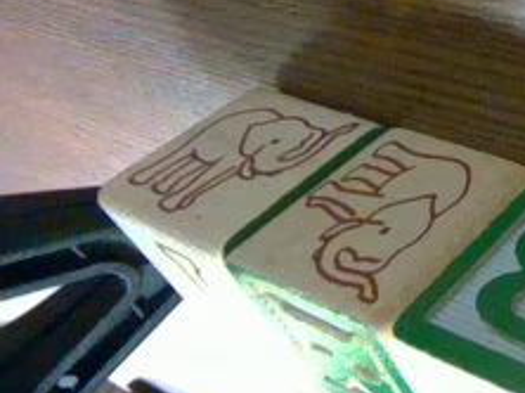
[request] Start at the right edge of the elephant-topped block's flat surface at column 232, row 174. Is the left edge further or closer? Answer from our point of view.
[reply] Further
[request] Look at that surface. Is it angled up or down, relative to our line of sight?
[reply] Up
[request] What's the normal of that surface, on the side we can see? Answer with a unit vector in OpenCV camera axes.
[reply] x=-0.44, y=-0.71, z=-0.55
